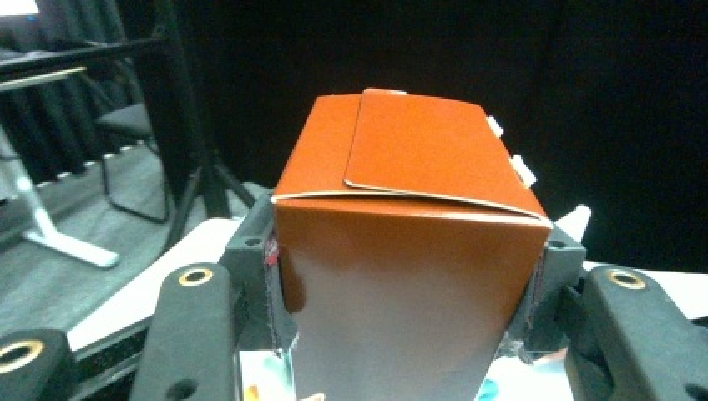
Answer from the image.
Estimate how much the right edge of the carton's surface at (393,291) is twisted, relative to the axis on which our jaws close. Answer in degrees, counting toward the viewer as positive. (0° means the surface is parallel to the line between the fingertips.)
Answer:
3
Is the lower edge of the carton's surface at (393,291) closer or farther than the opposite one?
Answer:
Farther.
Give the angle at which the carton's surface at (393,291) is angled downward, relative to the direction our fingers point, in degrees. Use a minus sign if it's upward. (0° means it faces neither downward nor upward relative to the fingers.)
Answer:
12
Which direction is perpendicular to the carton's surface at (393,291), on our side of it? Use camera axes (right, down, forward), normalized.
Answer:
x=-0.06, y=0.50, z=-0.87
